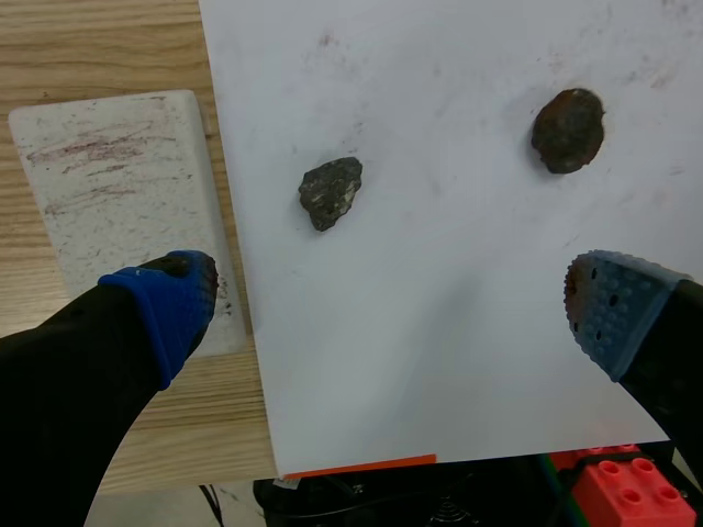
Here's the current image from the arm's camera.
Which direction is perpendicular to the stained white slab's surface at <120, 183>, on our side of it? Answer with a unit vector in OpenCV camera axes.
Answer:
x=0.03, y=0.32, z=-0.95
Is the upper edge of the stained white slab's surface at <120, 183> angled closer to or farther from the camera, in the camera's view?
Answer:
Closer
